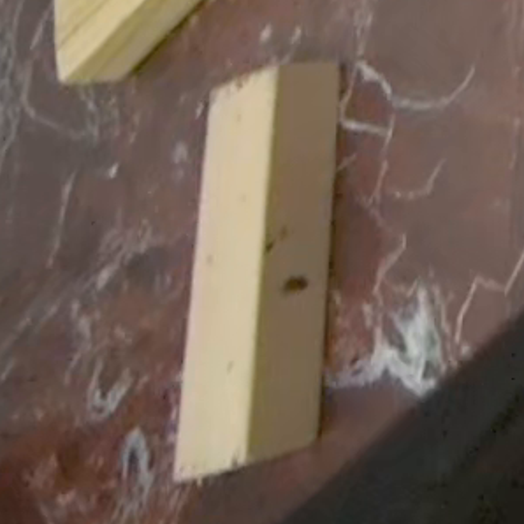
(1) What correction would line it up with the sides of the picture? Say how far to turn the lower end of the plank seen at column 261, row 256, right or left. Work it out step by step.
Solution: Ends: lower column 249, row 464; upper column 271, row 65
Result: turn it 3 degrees right
